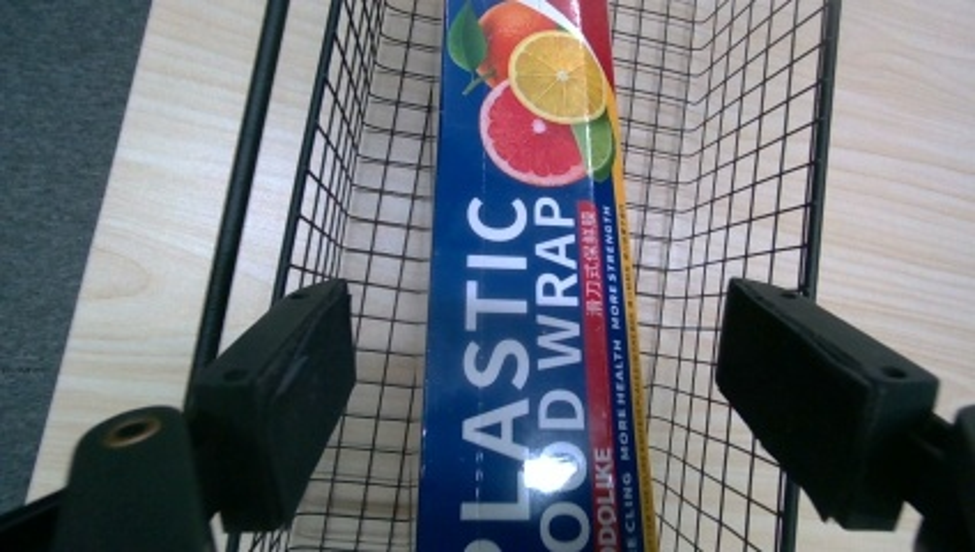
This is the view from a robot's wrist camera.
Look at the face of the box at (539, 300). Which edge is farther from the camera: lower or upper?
Upper
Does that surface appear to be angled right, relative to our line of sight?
Yes
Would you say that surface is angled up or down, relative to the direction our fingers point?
Up
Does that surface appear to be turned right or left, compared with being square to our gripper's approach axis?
Right
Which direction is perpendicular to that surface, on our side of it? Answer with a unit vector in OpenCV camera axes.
[0.12, -0.30, -0.95]
